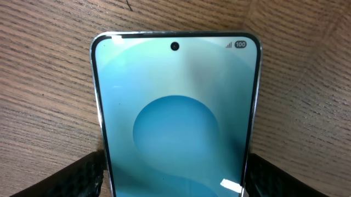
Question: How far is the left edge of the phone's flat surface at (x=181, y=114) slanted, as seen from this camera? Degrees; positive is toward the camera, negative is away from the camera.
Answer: 2

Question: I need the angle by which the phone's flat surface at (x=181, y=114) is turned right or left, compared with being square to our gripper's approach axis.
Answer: 0 deg

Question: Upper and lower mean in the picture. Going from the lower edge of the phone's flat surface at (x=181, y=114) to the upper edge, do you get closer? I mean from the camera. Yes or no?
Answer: yes

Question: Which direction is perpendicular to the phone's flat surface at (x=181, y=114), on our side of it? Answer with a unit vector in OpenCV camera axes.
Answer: [0.00, 0.27, -0.96]

